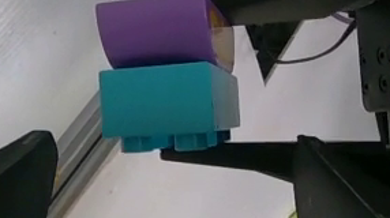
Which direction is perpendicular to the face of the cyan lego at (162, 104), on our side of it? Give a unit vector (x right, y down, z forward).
x=-0.18, y=0.01, z=-0.98
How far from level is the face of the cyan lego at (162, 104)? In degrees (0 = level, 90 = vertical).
64°
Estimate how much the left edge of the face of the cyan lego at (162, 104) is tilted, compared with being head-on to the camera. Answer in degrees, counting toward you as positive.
-14
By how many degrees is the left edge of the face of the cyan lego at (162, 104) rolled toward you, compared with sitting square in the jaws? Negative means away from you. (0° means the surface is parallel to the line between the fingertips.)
-11
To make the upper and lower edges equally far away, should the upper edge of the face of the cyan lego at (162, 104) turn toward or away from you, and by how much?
0°
